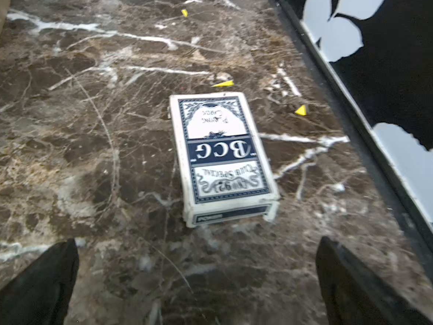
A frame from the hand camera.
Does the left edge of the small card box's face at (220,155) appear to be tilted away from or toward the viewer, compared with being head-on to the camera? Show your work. Normal (right, down, forward): x=0.23, y=-0.42, z=-0.88
Result: Toward
